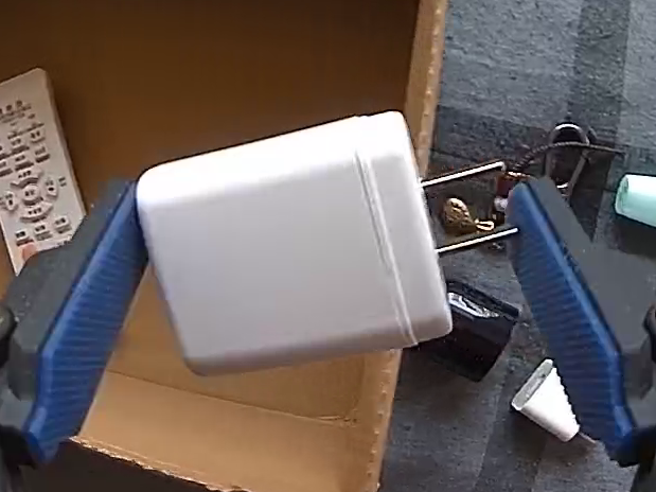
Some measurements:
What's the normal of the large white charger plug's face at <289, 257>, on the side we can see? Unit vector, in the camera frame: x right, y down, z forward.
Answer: [-0.11, 0.10, -0.99]
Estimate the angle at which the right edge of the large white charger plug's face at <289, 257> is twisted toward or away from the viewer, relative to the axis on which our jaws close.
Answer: 6 deg toward
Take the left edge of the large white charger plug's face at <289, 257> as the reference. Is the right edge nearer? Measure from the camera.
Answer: Yes
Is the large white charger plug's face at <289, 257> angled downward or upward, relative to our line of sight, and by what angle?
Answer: 7 deg down
